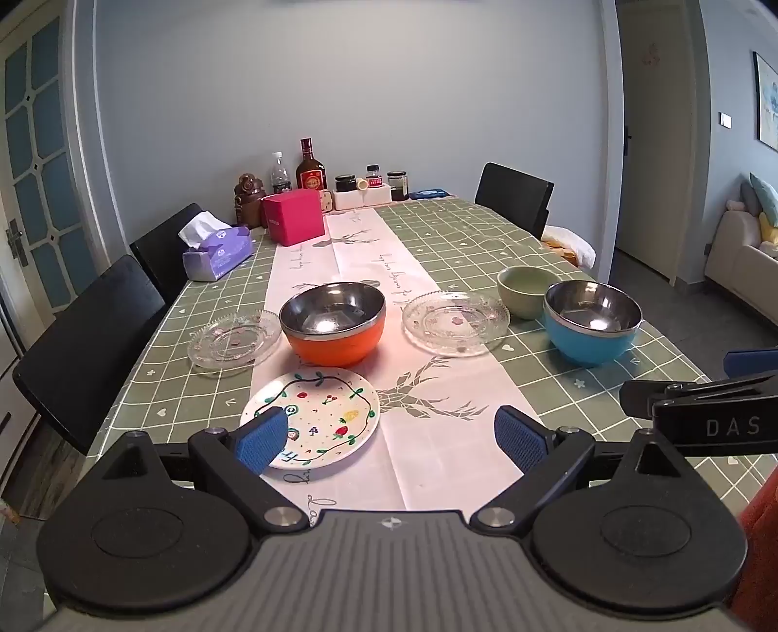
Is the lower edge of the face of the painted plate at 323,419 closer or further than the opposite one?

closer

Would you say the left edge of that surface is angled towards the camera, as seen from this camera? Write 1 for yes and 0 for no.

0

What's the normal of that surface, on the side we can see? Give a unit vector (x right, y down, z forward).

[-0.08, -0.86, -0.51]

